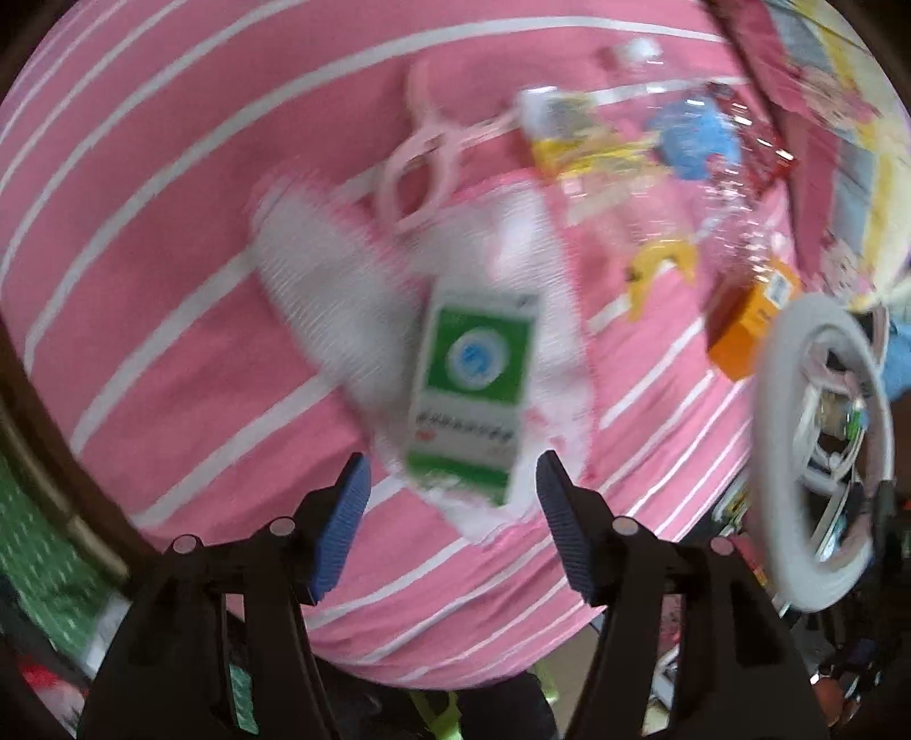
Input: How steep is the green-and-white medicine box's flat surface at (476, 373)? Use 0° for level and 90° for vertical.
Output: 33°.
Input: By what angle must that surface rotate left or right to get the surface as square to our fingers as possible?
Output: Turn it 12° right.
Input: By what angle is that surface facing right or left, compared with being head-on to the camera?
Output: 8° left.
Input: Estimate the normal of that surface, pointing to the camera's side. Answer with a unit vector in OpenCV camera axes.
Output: (-0.19, 0.06, -0.98)
